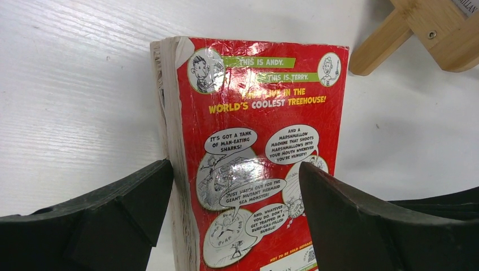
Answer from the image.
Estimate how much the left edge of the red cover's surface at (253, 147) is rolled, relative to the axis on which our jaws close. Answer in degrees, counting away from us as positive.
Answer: -31
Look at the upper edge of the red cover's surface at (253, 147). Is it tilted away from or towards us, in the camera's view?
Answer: towards
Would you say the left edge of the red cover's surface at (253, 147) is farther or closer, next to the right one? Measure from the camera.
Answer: closer
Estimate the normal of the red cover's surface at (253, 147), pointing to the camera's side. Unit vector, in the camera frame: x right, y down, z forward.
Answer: [0.49, 0.26, -0.83]
